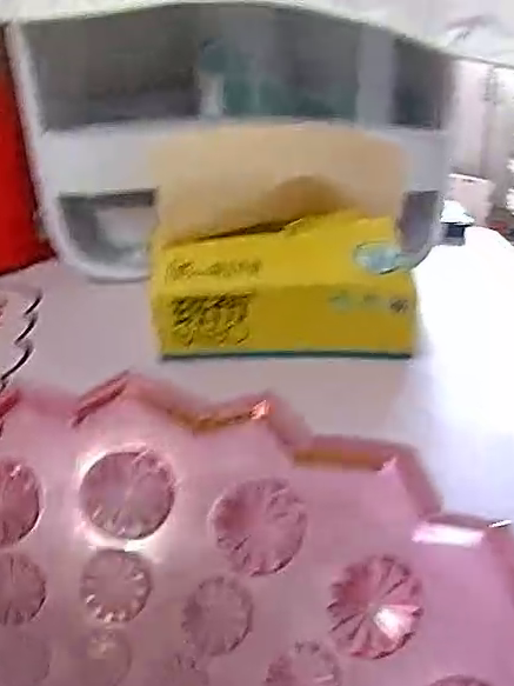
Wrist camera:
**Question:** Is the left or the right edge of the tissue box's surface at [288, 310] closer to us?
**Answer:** Left.

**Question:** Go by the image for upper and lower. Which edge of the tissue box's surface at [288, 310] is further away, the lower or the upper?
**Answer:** Lower.

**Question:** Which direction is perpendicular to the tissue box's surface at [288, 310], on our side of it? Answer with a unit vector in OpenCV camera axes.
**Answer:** x=0.11, y=0.45, z=-0.88

